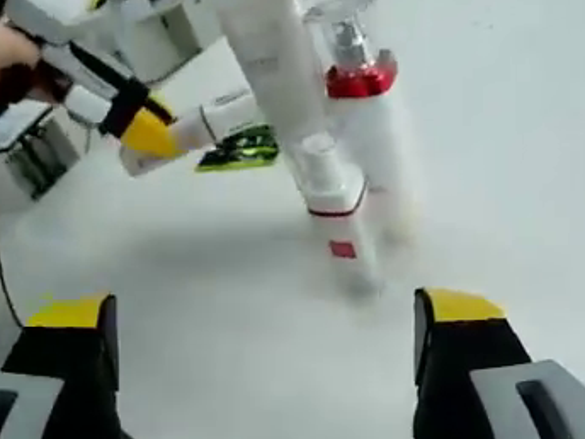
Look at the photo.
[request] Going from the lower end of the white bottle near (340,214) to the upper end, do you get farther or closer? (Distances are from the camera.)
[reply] Closer
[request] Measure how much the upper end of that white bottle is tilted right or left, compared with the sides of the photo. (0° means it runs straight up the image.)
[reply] Left by 20 deg
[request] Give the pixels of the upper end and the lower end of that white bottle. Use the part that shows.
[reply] (310,135) and (368,293)
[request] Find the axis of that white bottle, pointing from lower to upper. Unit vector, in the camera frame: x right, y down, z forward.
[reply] [-0.34, -0.73, -0.59]
